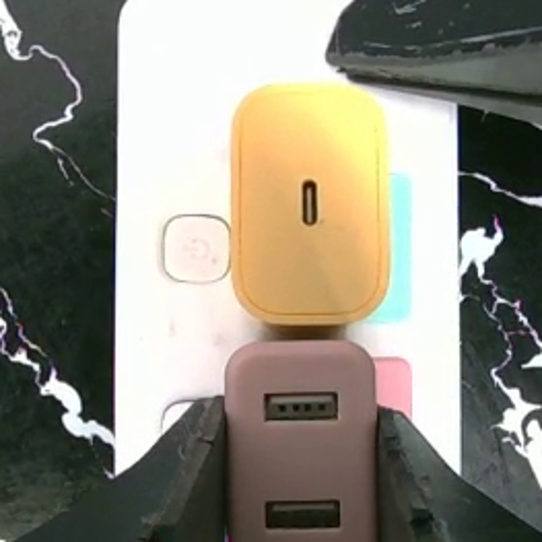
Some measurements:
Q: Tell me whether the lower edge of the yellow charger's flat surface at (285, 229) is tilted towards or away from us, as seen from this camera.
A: Towards.
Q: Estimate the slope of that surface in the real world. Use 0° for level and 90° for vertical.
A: 1 degree.
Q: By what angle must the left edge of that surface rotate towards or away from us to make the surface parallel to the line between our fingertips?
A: Turn it 1 degree away from us.
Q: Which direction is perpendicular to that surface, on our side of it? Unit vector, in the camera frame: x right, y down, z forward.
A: (-0.03, -0.12, -0.99)
